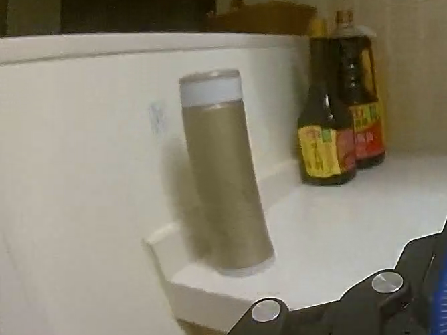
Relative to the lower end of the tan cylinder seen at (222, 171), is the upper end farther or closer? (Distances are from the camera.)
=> closer
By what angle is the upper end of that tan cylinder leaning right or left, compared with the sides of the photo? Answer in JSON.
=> {"direction": "left", "degrees": 11}
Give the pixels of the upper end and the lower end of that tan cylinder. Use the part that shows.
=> (208, 71) and (248, 269)
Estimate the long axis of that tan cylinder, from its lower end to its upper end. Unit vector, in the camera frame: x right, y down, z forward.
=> (-0.19, -0.96, -0.20)
